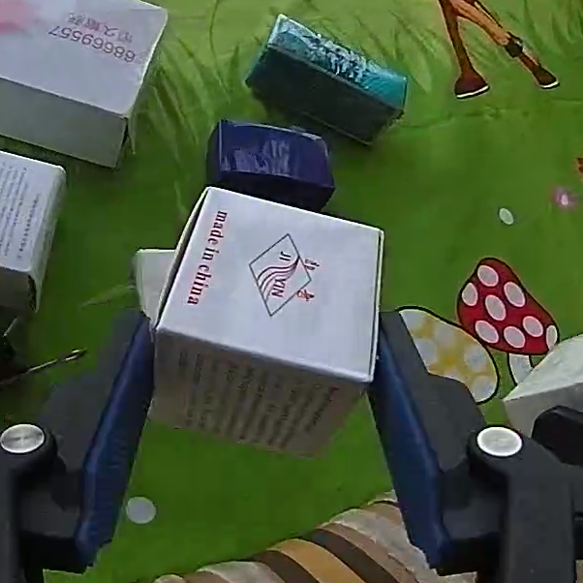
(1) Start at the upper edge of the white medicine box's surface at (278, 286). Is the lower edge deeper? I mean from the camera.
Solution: no
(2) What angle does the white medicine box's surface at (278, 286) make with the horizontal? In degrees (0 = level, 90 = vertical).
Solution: 10 degrees
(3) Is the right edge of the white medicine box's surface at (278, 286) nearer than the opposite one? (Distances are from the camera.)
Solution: no
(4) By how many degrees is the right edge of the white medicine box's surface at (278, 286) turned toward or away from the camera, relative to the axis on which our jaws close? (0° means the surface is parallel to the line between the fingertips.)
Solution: 10 degrees away
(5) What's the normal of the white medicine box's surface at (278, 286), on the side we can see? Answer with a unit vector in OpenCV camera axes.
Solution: x=0.24, y=-0.48, z=-0.84
